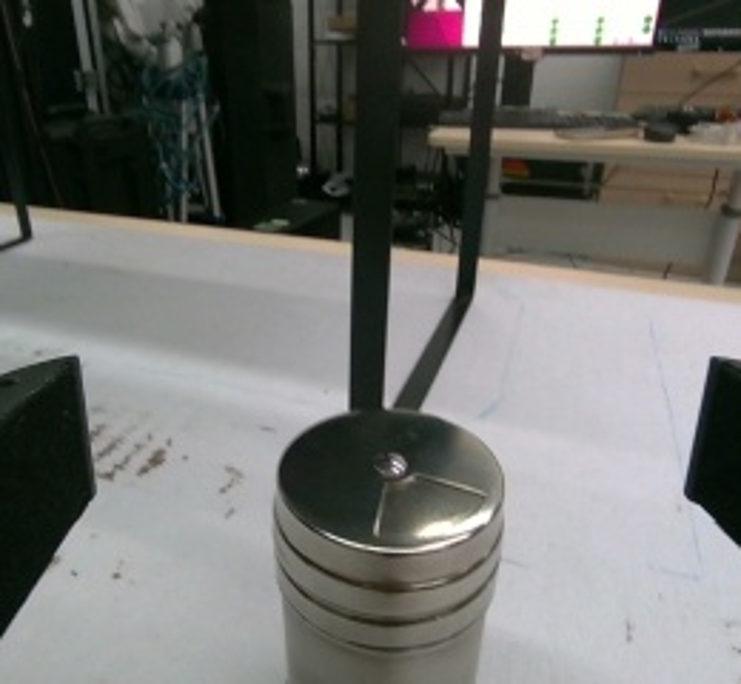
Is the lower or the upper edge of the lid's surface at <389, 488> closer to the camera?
The lower edge
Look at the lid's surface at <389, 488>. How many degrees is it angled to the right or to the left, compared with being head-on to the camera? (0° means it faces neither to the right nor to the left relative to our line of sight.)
0°
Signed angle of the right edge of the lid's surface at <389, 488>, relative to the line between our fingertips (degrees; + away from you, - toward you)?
-3
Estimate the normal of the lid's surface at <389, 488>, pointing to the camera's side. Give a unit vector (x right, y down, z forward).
(-0.02, -0.86, -0.52)
